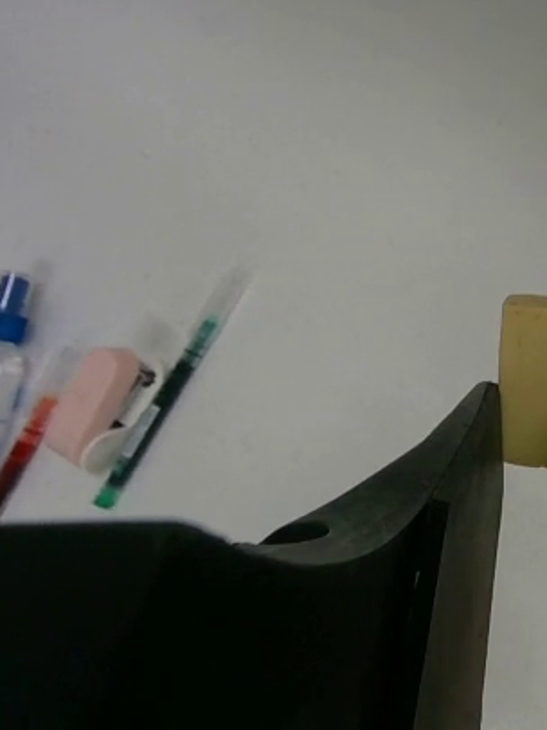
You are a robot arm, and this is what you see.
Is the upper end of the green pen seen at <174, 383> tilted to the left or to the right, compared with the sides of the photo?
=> To the right
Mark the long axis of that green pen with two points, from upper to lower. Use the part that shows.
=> <241, 272> and <100, 507>
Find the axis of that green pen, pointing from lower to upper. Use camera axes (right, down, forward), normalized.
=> (0.46, -0.89, 0.02)
